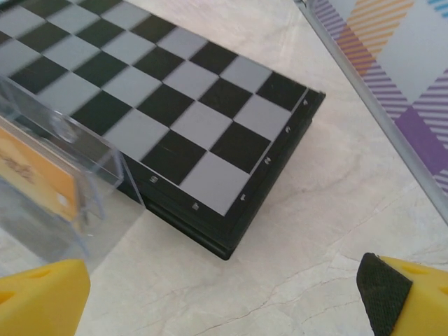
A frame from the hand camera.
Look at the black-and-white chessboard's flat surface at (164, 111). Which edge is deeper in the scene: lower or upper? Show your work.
Normal (right, down, forward): (0.08, -0.49, -0.87)
Result: The upper edge
